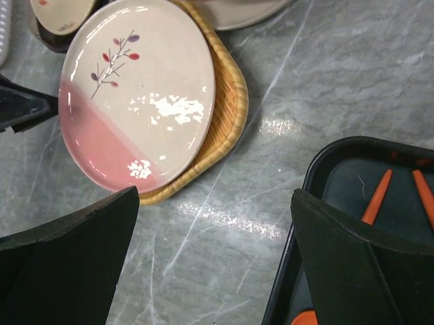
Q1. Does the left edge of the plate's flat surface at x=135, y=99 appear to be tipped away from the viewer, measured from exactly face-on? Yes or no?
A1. Yes

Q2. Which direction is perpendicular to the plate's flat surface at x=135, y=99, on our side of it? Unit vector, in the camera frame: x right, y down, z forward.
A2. [-0.41, 0.04, -0.91]

